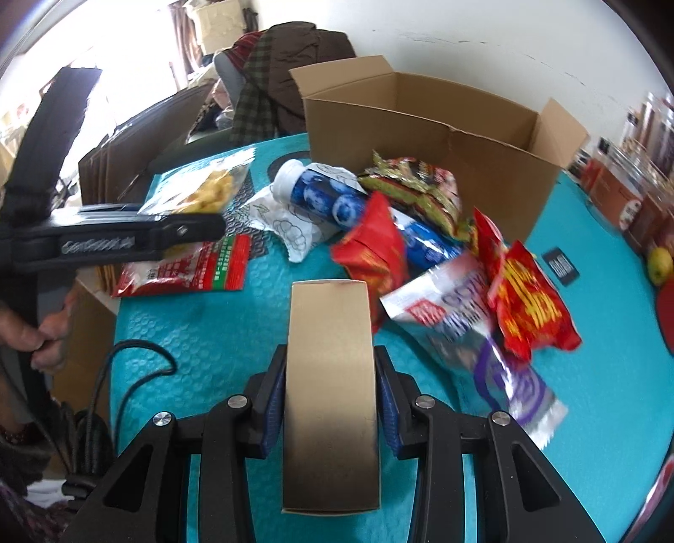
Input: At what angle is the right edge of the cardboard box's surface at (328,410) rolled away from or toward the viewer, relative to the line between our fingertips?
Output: 1 degree toward
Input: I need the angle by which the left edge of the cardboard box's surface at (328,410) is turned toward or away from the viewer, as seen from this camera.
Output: 1 degree away
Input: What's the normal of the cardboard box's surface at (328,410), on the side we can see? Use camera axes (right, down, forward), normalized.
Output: [0.00, -0.62, -0.79]
